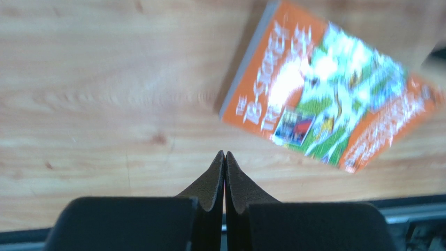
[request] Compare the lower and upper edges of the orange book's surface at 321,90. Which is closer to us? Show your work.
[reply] Normal (right, down, forward): [0.03, 0.46, -0.89]
Result: the upper edge
